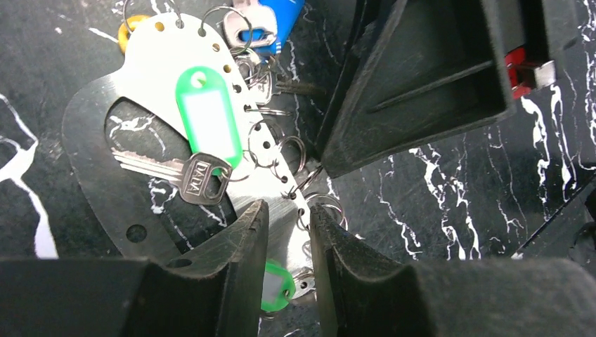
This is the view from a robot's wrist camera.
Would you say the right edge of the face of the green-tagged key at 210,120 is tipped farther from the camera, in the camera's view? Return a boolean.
true
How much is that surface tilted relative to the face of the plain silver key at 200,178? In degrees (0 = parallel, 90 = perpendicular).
13 degrees
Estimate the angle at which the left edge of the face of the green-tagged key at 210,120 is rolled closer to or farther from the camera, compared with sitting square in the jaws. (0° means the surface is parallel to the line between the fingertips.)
closer to the camera by 23 degrees
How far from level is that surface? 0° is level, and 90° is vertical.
2 degrees
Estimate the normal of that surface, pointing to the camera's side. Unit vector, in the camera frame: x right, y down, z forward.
[0.41, 0.00, -0.91]
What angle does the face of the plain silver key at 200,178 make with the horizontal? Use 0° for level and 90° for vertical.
13 degrees
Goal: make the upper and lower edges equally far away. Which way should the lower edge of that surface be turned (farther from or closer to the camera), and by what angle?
turn it closer to the camera by 14 degrees
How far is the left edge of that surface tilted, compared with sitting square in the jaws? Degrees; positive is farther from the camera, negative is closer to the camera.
-23
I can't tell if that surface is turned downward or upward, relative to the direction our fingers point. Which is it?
upward
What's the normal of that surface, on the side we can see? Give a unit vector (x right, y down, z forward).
[0.41, 0.22, -0.89]
